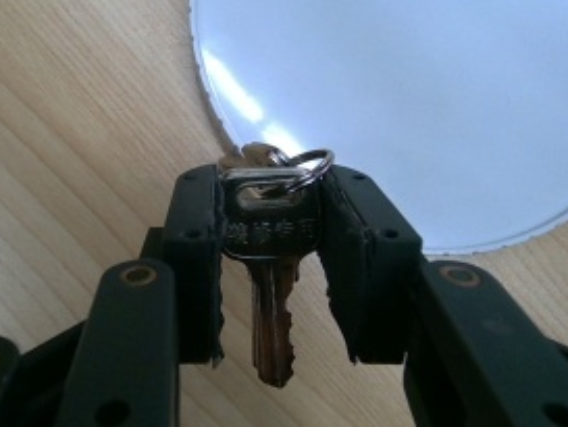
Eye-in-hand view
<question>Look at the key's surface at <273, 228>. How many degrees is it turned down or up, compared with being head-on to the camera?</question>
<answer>6° down</answer>
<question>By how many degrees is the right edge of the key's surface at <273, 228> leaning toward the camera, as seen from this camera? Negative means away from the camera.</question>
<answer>-6</answer>
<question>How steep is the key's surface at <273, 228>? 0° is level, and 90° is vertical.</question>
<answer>5°</answer>
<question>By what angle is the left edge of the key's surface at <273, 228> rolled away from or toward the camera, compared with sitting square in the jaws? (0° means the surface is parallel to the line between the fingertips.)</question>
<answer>0°</answer>
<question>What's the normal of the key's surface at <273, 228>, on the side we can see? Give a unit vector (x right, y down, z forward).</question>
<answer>x=0.12, y=0.08, z=-0.99</answer>
